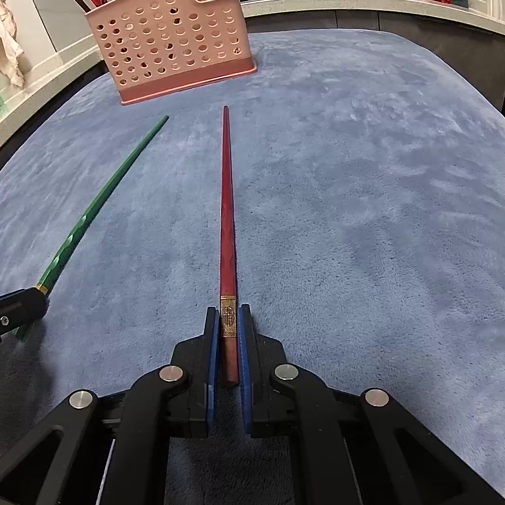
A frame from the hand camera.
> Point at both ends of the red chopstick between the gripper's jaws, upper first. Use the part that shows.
<226, 106> and <229, 385>
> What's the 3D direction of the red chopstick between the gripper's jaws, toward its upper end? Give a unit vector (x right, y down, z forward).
x=-0.06, y=-0.79, z=0.61
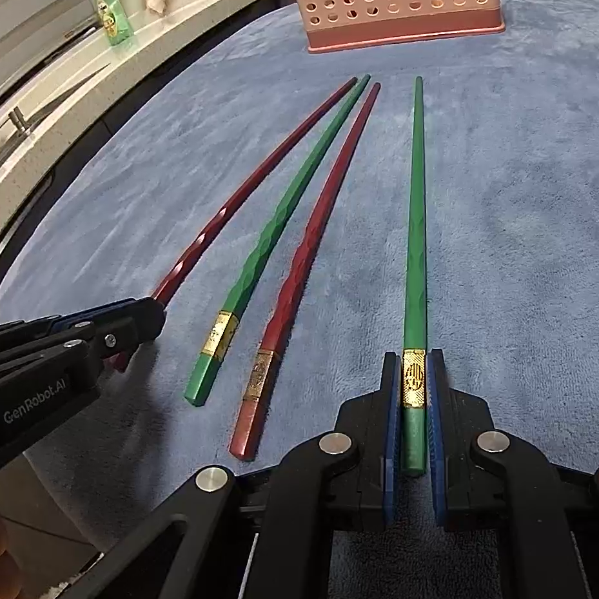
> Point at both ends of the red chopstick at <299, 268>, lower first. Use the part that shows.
<239, 459> and <379, 83>
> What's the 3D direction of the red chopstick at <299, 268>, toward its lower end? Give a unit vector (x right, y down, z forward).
x=-0.29, y=0.83, z=-0.48
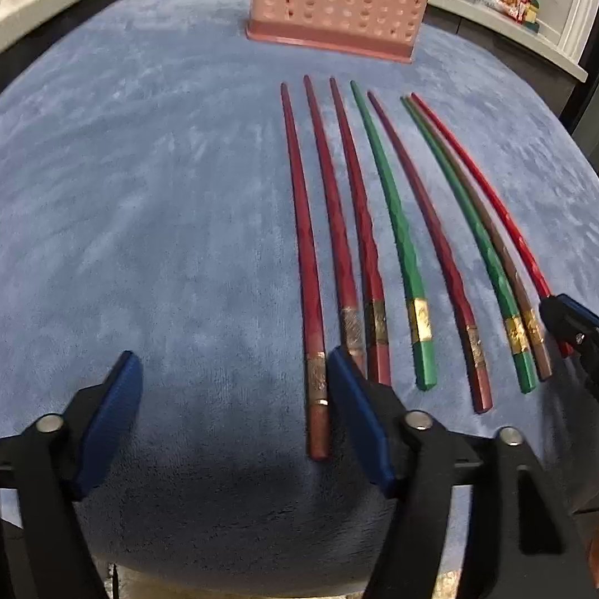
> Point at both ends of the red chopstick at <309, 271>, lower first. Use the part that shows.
<318, 460> and <283, 83>
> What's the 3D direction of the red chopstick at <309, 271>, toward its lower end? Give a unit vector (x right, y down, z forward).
x=0.06, y=0.89, z=-0.45
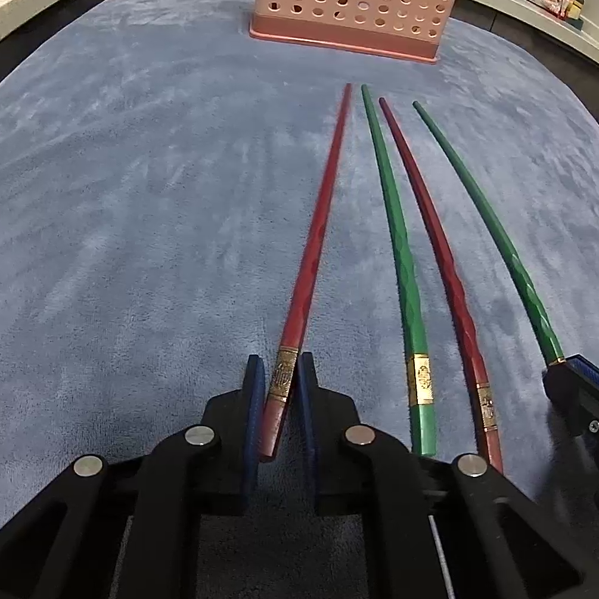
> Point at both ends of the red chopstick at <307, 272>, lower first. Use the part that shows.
<261, 460> and <348, 83>
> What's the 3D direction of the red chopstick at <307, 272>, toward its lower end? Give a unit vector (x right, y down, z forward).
x=-0.20, y=0.85, z=-0.49
